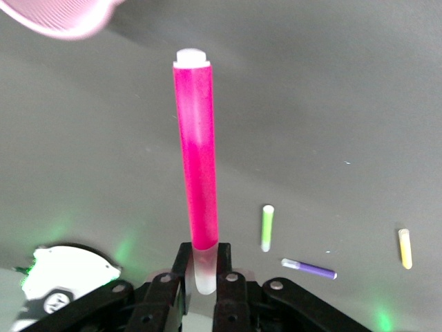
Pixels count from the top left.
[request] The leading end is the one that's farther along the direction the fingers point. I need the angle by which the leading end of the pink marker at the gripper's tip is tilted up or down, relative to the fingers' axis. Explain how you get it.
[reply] Ends: lower (209,293); upper (191,48)
Axis, upper to lower (right, down, forward): [0.02, 0.85, 0.53]
Fingers: [0.01, -0.08, 1.00]
Result: Down by 63°
